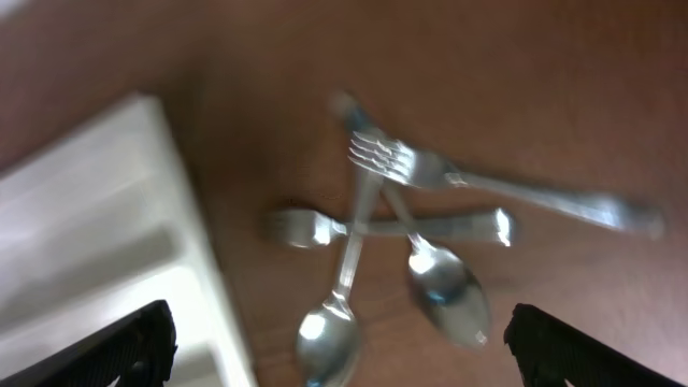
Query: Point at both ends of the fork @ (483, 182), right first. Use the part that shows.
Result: (665, 226) and (349, 150)
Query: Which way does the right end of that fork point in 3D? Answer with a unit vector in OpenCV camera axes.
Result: x=0.94, y=0.25, z=-0.22
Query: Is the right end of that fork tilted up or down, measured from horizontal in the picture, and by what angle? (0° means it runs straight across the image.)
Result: down by 13°
